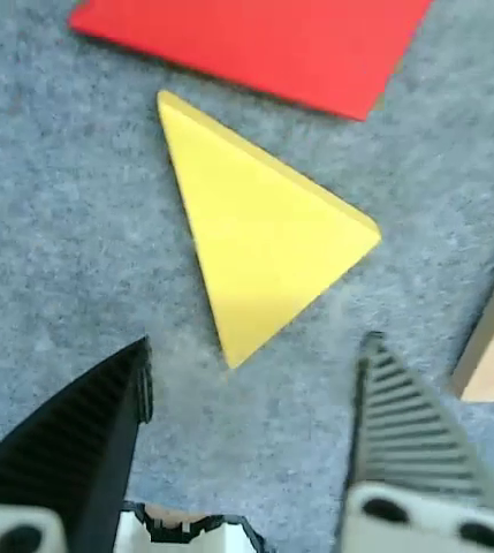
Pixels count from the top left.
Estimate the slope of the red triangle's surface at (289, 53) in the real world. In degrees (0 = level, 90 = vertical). 1 deg
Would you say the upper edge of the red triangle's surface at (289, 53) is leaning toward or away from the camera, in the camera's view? toward
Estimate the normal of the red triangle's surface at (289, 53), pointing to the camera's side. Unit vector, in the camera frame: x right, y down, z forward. [0.06, 0.64, -0.77]
